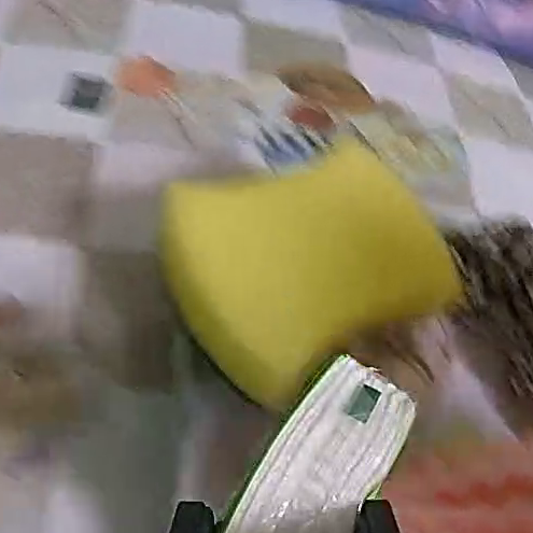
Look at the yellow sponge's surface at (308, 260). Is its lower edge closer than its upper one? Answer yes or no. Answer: yes
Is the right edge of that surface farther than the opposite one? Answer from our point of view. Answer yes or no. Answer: yes
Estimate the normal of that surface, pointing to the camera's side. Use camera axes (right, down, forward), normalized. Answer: (0.34, -0.46, -0.82)
